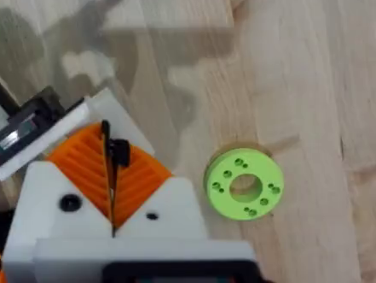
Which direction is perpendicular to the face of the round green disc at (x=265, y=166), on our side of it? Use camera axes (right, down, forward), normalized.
[0.17, 0.29, -0.94]

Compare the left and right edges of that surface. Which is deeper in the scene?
right

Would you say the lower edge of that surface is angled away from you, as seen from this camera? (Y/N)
Y

